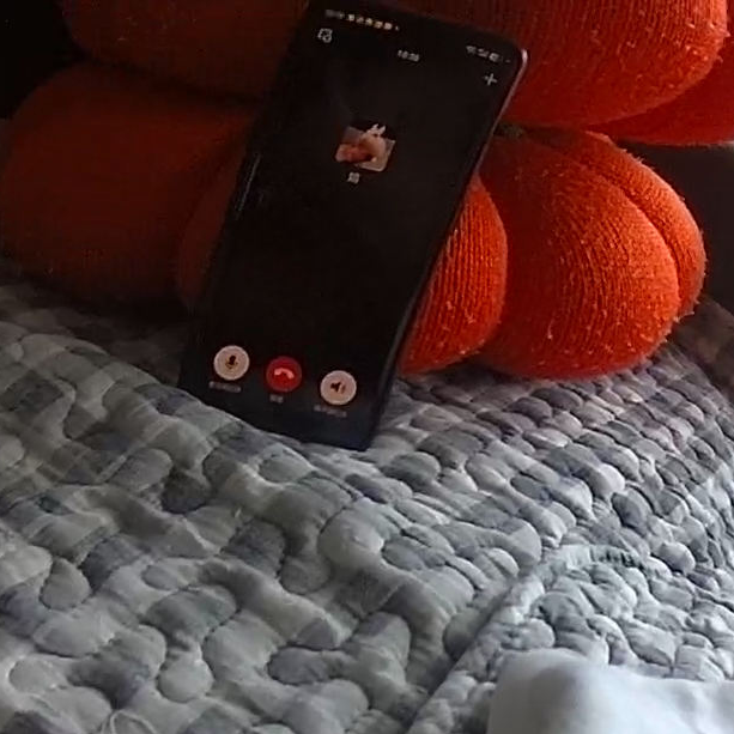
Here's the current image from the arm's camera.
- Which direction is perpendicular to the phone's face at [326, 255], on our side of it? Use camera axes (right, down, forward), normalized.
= x=-0.04, y=0.21, z=-0.98
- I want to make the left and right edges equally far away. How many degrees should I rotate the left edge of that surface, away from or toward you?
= Turn it toward me by 5°.
